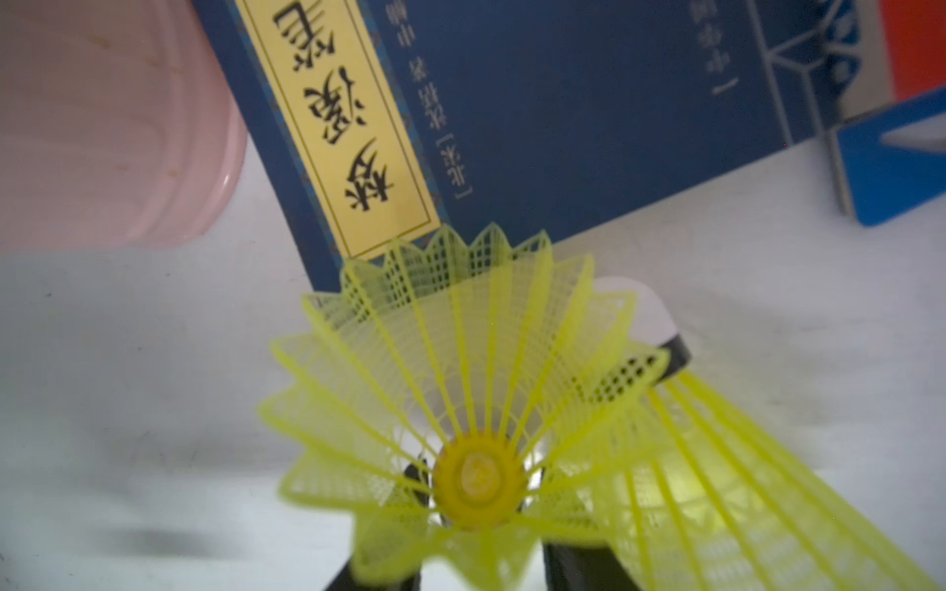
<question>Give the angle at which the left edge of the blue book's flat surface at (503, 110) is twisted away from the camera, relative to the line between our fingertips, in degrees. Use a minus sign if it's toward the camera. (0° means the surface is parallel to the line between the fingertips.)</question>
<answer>10</answer>
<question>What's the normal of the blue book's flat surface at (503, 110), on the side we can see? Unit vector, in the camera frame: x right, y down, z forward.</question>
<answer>(-0.18, 0.20, -0.96)</answer>
